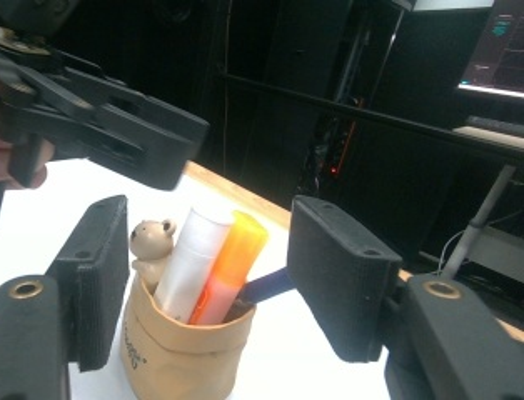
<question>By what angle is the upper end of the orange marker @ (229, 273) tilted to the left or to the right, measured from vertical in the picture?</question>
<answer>26° right.</answer>
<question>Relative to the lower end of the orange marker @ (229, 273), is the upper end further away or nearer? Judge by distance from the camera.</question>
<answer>Nearer.</answer>
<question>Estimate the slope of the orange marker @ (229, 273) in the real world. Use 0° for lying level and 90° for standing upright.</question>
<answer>75°.</answer>
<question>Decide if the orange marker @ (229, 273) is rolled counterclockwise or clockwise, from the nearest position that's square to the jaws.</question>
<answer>CW.</answer>
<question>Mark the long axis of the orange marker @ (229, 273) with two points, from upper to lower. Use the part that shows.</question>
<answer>(256, 218) and (201, 330)</answer>
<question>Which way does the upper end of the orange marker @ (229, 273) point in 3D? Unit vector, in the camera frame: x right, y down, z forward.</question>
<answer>[0.42, -0.89, -0.19]</answer>
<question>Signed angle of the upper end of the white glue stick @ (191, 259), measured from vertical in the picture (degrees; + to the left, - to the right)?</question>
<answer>-23</answer>
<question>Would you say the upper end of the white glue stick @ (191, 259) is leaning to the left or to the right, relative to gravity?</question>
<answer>Right.</answer>
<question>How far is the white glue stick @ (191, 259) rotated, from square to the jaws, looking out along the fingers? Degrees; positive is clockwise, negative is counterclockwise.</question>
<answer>19</answer>
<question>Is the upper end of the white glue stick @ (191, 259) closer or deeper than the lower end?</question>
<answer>Closer.</answer>
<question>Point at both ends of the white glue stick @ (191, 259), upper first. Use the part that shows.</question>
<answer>(214, 205) and (168, 316)</answer>
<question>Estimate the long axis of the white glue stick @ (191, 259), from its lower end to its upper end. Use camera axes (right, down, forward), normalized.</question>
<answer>[0.40, -0.89, -0.21]</answer>
